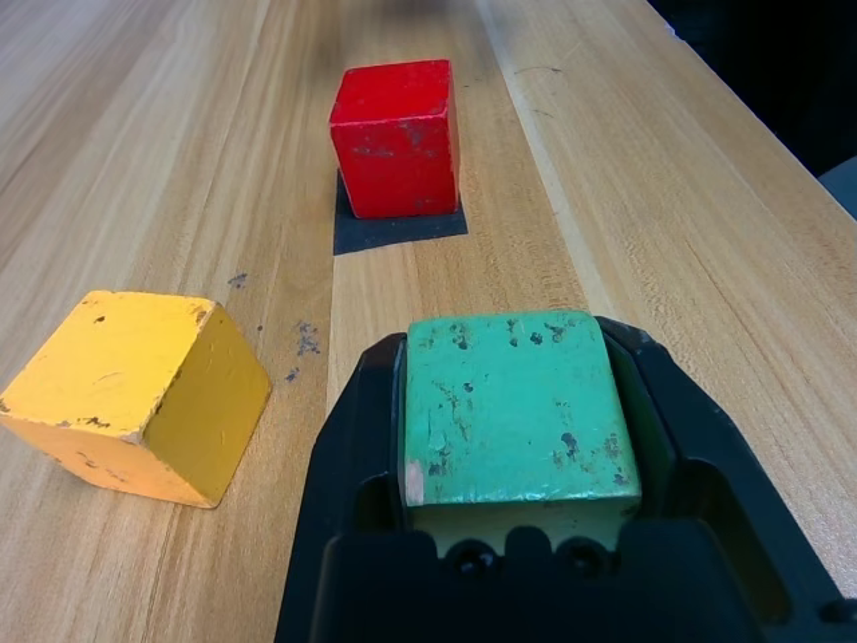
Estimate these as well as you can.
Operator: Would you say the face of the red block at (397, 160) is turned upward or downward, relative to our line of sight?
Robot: down
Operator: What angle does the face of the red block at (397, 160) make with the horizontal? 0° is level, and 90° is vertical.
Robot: 90°
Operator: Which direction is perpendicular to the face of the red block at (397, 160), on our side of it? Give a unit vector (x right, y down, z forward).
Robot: (-0.05, 0.77, -0.63)
